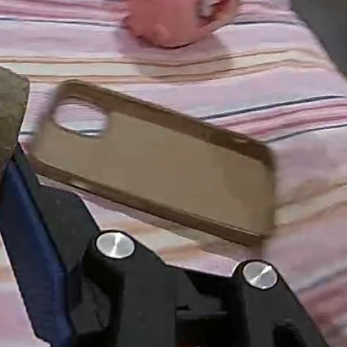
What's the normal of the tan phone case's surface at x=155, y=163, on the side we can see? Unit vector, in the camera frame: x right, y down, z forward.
[0.35, -0.65, -0.68]

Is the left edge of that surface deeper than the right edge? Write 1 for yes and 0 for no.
0

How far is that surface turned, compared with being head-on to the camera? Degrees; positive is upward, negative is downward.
44

